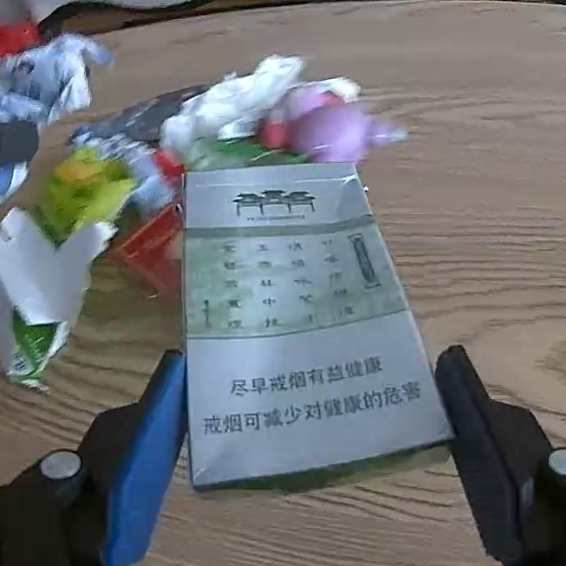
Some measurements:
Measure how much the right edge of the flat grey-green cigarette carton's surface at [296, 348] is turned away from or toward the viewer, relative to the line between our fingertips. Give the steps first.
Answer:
Normal (right, down, forward): x=-0.11, y=-0.58, z=-0.81
Line between the fingertips: x=1.00, y=0.01, z=-0.06
Result: 4 degrees toward the viewer.
